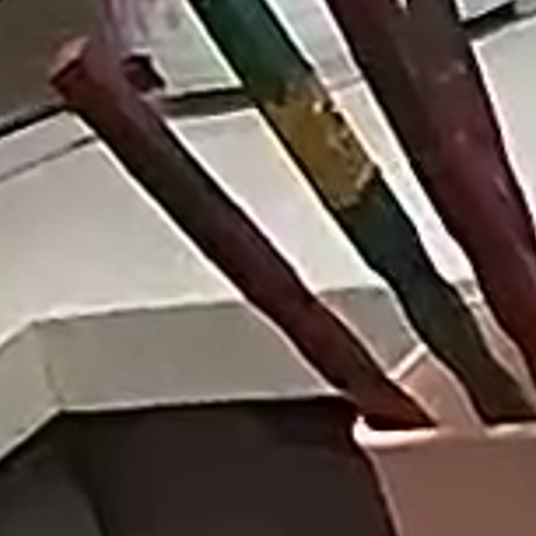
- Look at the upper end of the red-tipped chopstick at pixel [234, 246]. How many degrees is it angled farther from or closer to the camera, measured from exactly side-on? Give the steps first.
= Ends: upper [63, 51]; lower [411, 439]
Axis, lower to upper (right, down, forward): [-0.65, -0.68, -0.33]
Result: Closer by 18°
